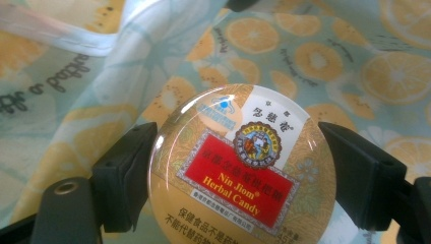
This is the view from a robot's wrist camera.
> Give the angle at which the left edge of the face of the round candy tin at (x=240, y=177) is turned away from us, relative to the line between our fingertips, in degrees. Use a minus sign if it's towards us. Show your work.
Normal (right, down, forward): x=0.03, y=-0.14, z=-0.99
Line between the fingertips: x=1.00, y=0.00, z=0.00
Result: -2
